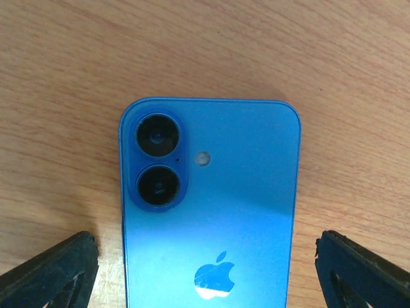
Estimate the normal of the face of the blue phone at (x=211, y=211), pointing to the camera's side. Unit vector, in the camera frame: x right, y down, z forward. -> (0.24, 0.18, -0.95)
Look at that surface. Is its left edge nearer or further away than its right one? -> Nearer
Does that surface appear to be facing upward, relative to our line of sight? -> No
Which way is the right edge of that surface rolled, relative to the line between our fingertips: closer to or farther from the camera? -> Farther from the camera
